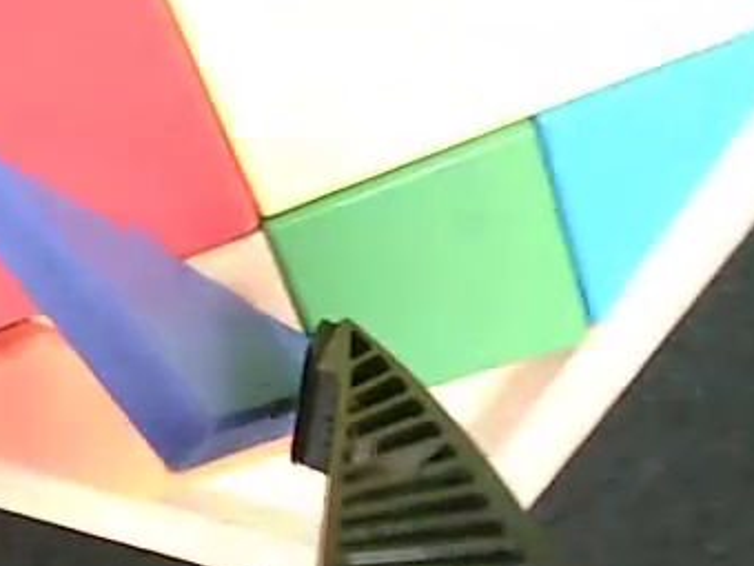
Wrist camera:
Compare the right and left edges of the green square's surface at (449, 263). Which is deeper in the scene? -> The right edge
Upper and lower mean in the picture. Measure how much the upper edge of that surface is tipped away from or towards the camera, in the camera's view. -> 31° towards the camera
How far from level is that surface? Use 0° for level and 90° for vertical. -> 2°
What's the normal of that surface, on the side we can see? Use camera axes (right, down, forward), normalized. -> [0.28, 0.50, -0.82]
